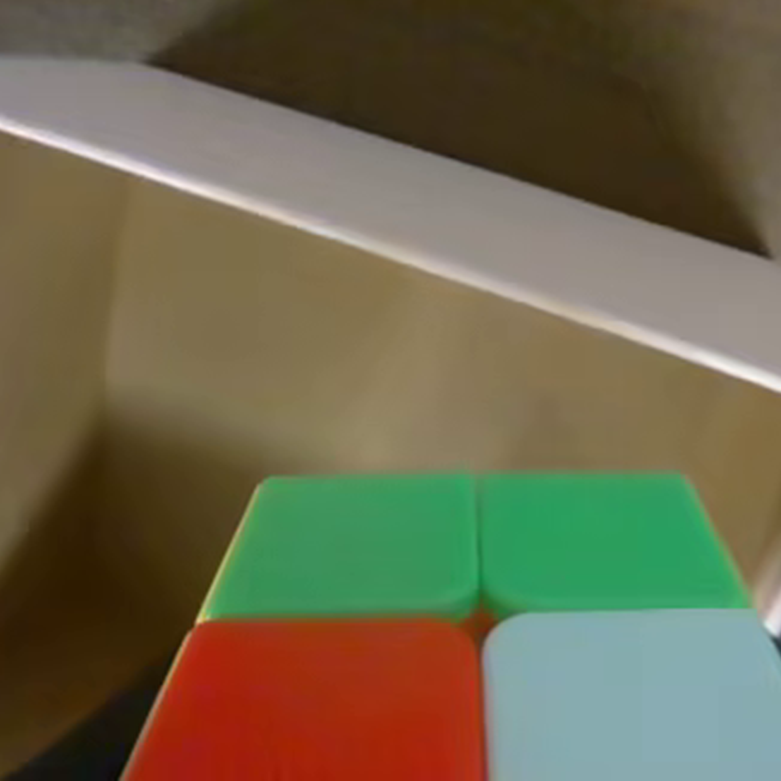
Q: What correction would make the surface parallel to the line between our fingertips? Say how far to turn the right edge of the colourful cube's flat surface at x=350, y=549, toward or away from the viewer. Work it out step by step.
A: Normal (right, down, forward): x=-0.02, y=-0.87, z=-0.49
Line between the fingertips: x=0.99, y=0.01, z=-0.12
Result: turn it toward the viewer by 2°
